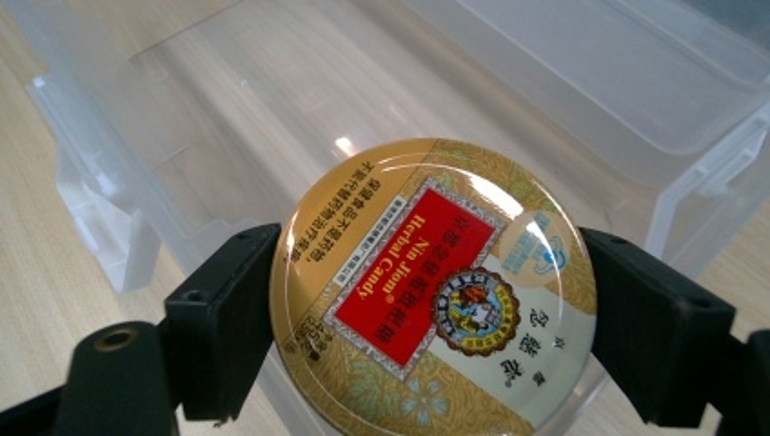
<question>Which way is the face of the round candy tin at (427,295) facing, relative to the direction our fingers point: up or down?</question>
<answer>Up</answer>
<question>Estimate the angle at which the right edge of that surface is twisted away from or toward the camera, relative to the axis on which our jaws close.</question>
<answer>3° toward</answer>
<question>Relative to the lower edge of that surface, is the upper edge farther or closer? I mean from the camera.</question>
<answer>Farther</answer>
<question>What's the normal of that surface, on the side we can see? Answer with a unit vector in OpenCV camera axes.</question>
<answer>[-0.04, -0.35, -0.94]</answer>
